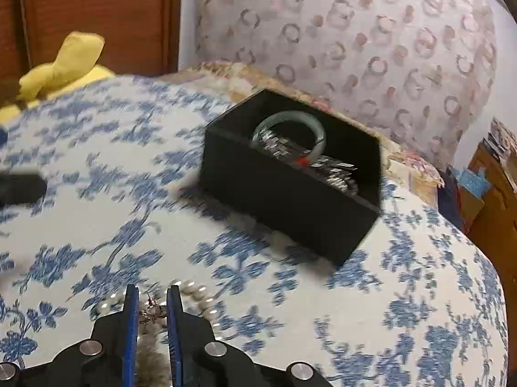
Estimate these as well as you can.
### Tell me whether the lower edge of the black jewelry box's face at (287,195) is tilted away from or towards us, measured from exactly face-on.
Away.

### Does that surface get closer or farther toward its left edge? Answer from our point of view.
Farther.

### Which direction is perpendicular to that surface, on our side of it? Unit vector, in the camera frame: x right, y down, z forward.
x=-0.39, y=0.52, z=-0.76

